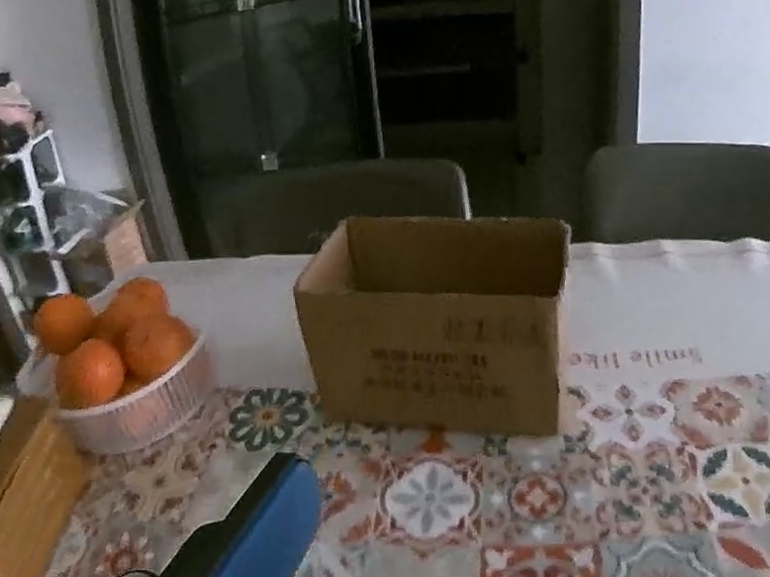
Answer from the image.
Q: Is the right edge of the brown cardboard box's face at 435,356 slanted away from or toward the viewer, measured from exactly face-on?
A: toward the viewer
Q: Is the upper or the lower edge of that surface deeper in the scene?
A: the lower edge
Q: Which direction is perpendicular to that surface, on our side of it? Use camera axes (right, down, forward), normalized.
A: x=-0.30, y=0.53, z=-0.79
